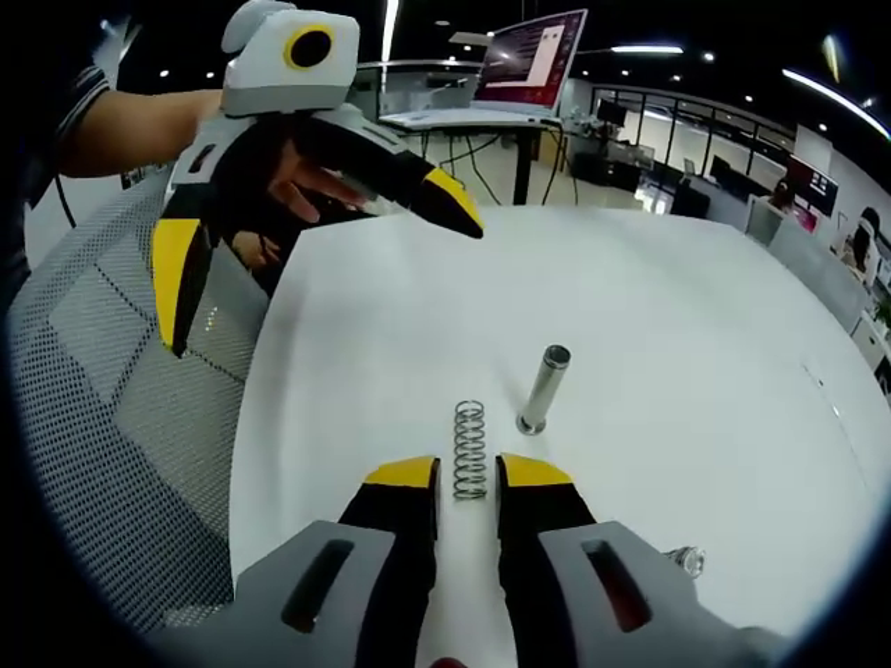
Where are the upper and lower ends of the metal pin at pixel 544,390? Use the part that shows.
561,345 and 525,434
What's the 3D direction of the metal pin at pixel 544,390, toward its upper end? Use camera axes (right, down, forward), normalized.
(-0.02, -0.71, -0.70)
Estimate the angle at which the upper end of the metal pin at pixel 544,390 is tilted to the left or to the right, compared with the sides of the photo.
right by 22°
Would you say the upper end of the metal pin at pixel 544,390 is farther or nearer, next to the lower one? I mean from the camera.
nearer
